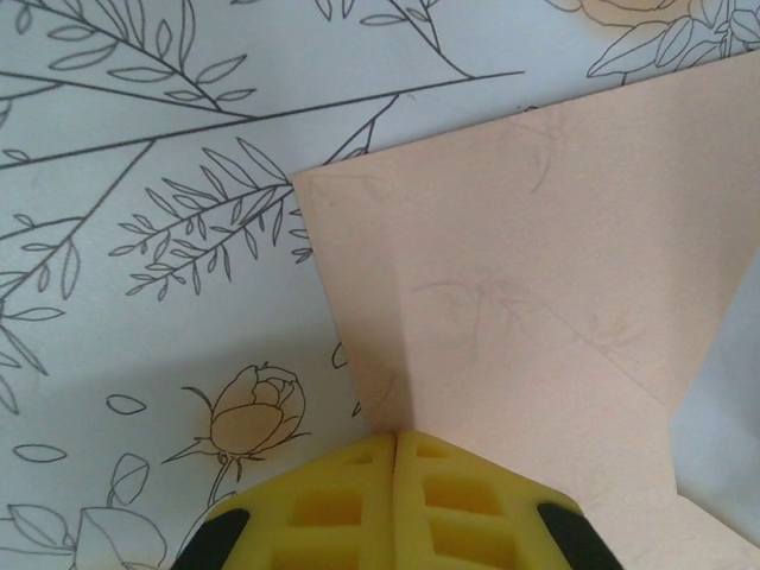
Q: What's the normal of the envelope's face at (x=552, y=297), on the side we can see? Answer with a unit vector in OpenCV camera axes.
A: x=0.23, y=0.21, z=-0.95
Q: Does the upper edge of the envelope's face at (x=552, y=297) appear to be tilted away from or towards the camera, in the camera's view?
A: towards the camera
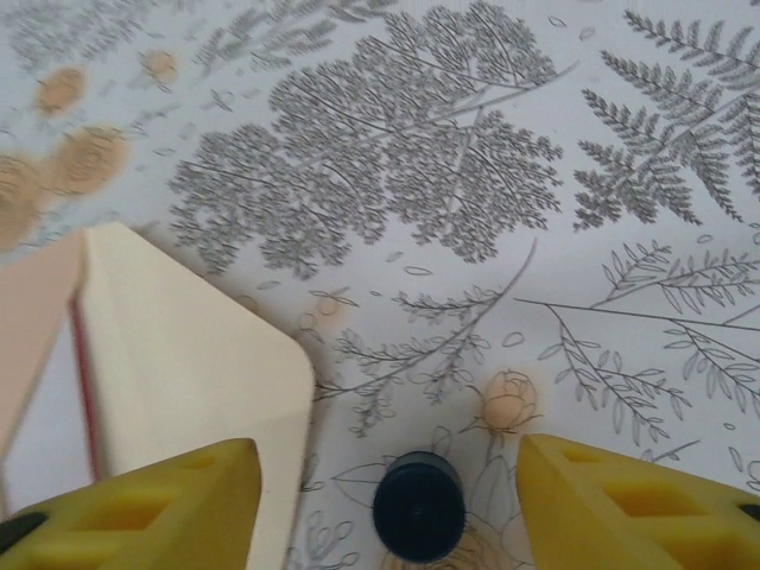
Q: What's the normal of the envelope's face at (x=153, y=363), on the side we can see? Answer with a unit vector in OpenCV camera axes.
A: x=-0.12, y=-0.24, z=-0.96
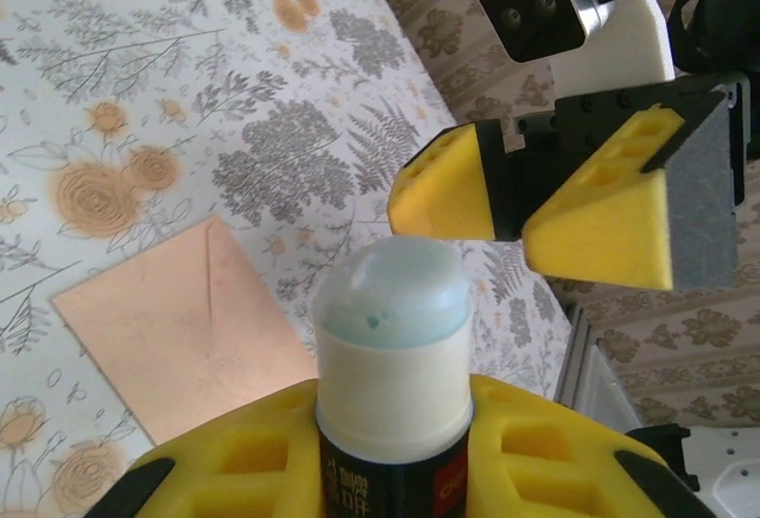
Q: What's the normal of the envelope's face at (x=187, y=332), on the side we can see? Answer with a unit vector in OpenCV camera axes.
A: x=0.71, y=-0.31, z=-0.63
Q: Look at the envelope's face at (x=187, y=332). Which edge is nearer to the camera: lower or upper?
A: the lower edge
